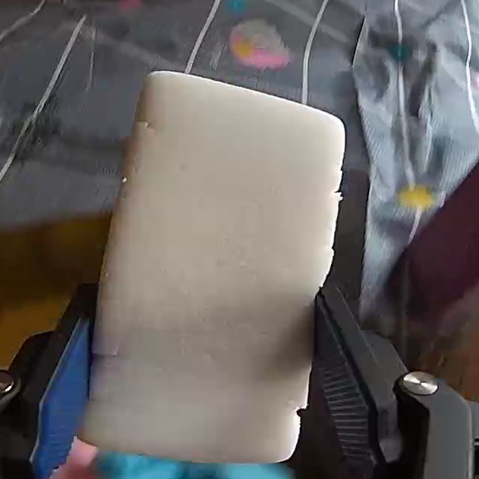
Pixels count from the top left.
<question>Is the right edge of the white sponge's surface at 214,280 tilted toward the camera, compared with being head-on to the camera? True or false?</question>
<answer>false</answer>
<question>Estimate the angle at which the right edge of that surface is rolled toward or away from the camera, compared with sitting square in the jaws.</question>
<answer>away by 8°</answer>
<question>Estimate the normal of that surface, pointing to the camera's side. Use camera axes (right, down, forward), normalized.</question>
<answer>[0.23, -0.07, -0.97]</answer>
